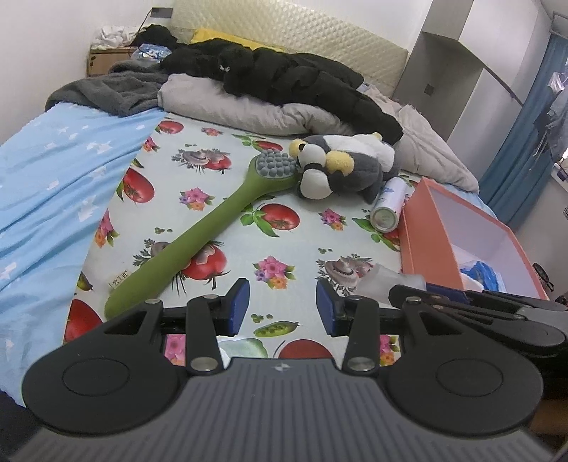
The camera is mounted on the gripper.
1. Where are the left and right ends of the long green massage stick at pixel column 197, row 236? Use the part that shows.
column 109, row 321 and column 291, row 155
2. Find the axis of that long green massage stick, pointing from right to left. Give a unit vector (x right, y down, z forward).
[-0.39, 0.53, -0.75]
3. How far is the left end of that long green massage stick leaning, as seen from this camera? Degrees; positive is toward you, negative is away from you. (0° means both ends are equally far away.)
45
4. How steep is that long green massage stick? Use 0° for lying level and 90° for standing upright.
1°
